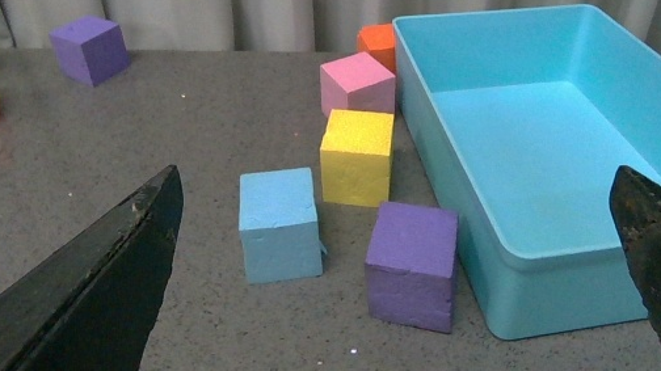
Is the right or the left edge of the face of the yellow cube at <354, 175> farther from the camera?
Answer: The left edge
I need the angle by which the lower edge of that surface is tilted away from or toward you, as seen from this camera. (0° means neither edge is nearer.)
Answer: Away from me by 45°
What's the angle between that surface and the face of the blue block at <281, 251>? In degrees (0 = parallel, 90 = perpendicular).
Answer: 20°
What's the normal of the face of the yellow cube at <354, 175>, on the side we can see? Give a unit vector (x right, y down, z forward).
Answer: (-0.21, 0.71, -0.67)
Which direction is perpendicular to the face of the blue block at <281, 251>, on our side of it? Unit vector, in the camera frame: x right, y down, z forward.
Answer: (0.13, 0.68, -0.72)
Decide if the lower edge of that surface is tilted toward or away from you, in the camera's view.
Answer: Away from me
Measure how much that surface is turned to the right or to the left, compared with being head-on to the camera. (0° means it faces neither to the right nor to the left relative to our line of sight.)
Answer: To the right by 5°
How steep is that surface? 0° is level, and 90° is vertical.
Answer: 90°
